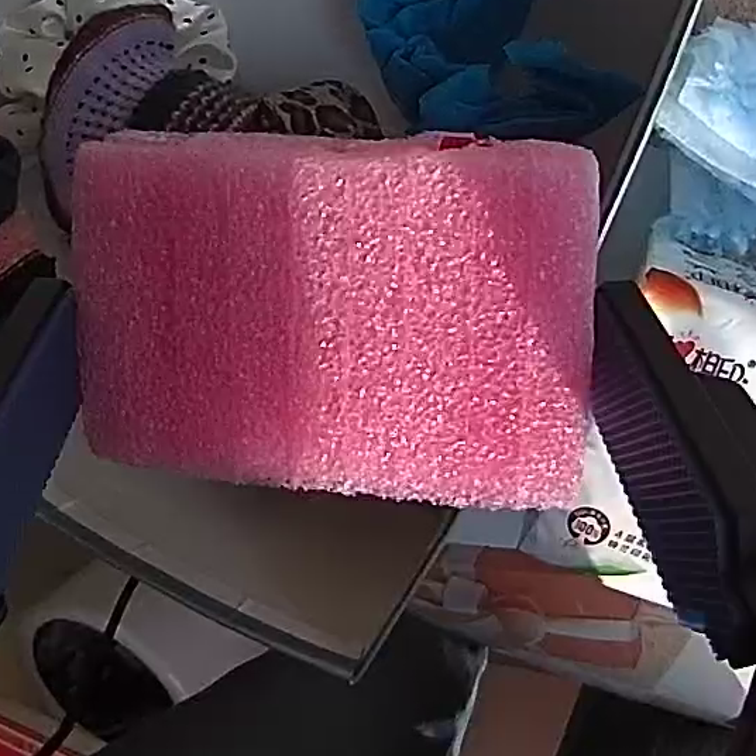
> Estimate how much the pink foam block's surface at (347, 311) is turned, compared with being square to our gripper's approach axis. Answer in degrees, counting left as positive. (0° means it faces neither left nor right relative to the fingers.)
11
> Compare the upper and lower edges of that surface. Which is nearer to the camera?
The upper edge.
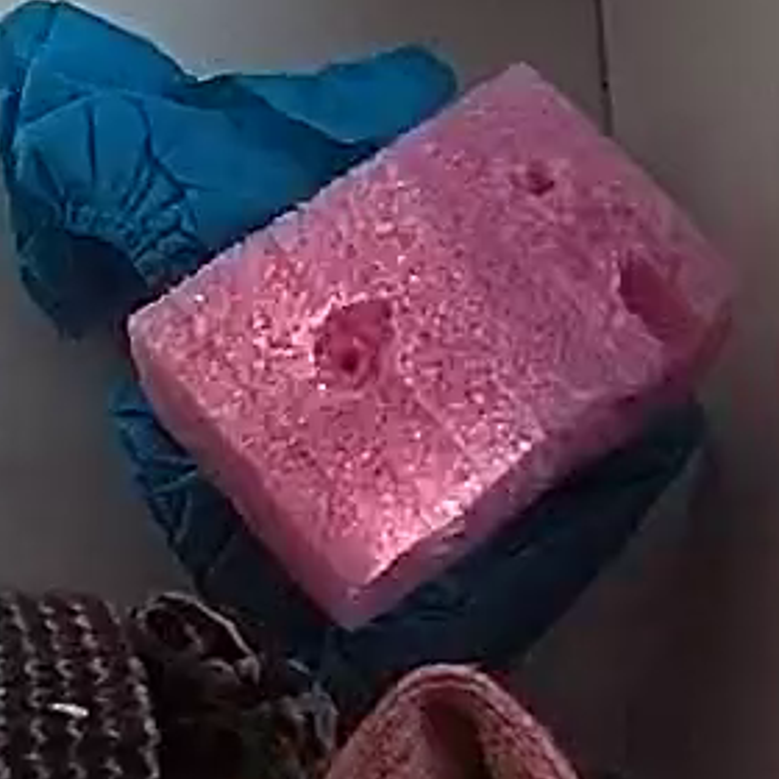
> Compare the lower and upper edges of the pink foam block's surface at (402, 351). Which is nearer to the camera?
The lower edge.
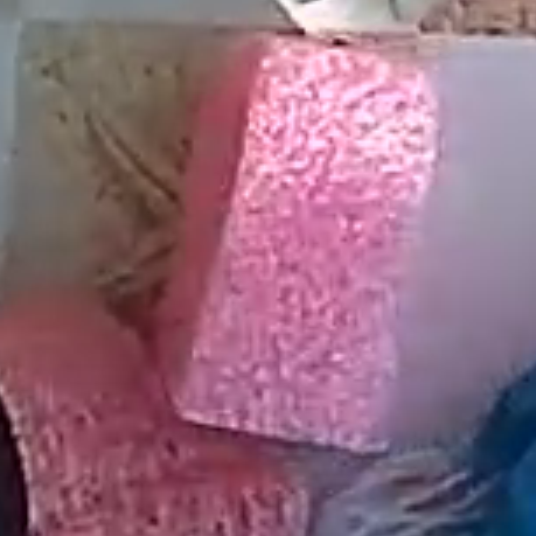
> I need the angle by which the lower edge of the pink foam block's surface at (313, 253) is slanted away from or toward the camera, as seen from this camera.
Away from the camera by 4°.
